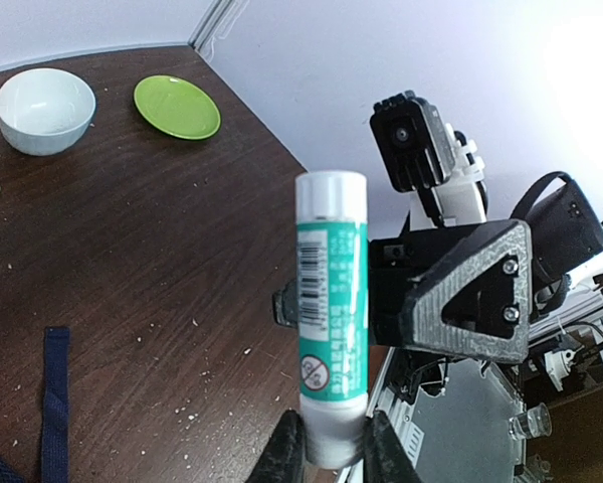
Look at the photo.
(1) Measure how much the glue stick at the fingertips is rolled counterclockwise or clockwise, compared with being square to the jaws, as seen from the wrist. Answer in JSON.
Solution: {"direction": "counterclockwise", "degrees": 3}
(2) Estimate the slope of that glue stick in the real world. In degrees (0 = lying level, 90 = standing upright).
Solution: 27°
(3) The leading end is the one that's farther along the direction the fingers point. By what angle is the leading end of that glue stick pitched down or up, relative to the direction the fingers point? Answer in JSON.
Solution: {"direction": "up", "degrees": 66}
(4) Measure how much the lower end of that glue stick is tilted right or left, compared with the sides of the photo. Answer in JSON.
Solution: {"direction": "right", "degrees": 2}
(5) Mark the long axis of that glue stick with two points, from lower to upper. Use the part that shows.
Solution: (339, 468) and (327, 171)
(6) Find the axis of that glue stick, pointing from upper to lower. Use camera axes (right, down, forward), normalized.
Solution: x=0.04, y=1.00, z=-0.03
